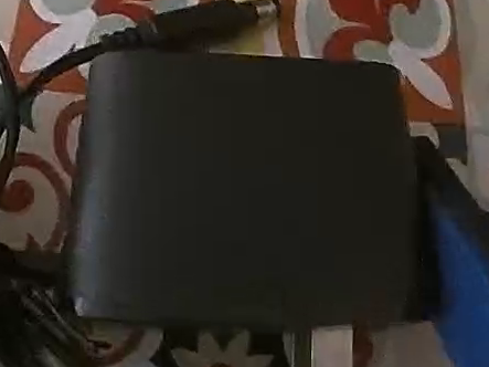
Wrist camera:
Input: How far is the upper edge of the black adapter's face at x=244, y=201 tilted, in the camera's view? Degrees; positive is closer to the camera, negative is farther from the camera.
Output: -11
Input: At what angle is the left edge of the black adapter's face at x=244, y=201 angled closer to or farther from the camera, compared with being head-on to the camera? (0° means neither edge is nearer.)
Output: 10 degrees closer to the camera
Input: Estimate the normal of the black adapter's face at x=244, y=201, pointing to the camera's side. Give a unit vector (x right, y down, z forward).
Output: [0.17, -0.22, -0.96]
